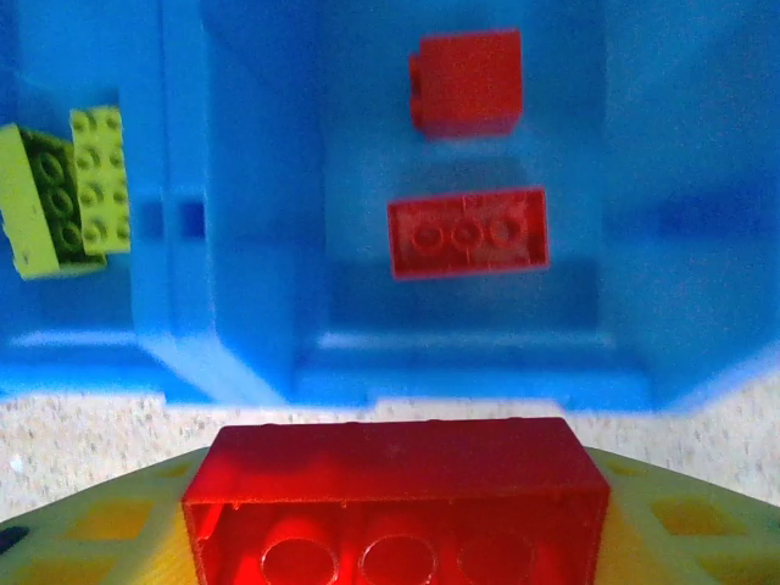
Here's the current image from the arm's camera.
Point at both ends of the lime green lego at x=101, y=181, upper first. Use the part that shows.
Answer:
x=94, y=104 and x=107, y=253
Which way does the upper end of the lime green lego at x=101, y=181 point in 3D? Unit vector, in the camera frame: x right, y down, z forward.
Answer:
(-0.03, -0.99, -0.10)
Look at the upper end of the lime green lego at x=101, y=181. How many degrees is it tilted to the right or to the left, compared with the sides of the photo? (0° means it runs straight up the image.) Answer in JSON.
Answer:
{"direction": "left", "degrees": 5}
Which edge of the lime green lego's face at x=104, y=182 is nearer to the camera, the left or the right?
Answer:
Right.
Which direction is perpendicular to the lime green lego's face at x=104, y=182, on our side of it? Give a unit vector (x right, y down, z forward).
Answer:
(-0.11, 0.11, -0.99)
